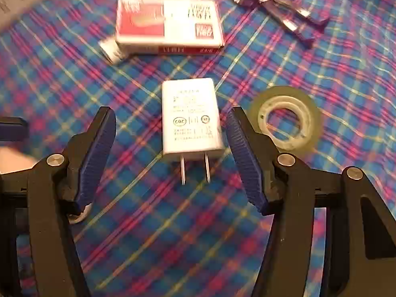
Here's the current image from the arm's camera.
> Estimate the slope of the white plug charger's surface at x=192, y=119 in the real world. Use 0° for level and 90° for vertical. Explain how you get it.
Normal (right, down, forward): (0.03, -0.28, -0.96)
Up: (0.04, -0.25, -0.97)
Result: 2°
